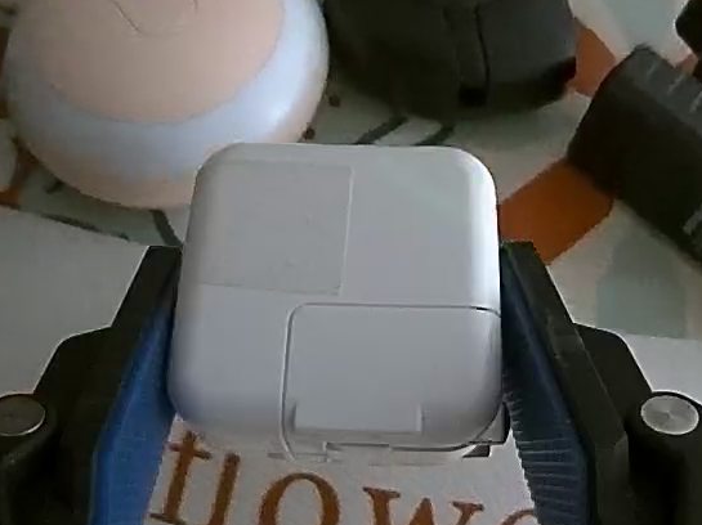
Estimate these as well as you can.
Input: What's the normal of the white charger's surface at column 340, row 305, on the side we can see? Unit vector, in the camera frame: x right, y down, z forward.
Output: [0.00, -0.36, -0.93]
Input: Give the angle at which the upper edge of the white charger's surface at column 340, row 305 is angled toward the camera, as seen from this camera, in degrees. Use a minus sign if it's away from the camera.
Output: -18
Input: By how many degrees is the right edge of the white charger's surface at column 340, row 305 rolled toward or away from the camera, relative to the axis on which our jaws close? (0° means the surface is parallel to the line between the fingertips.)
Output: 1 deg toward the camera
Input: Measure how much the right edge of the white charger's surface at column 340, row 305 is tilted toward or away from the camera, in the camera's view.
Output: 1 deg toward the camera
